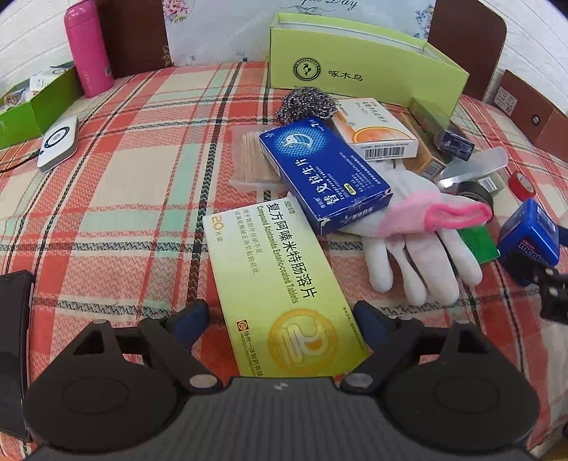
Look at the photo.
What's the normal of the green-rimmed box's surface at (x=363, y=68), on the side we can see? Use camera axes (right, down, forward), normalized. x=-0.03, y=0.84, z=-0.54
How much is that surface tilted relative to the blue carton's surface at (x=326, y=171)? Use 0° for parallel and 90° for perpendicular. 87 degrees.
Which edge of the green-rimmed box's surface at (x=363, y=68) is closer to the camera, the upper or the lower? Upper.
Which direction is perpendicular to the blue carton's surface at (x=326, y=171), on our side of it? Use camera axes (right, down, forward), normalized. x=-0.11, y=-0.58, z=-0.80
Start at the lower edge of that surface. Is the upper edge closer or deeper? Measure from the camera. Deeper.
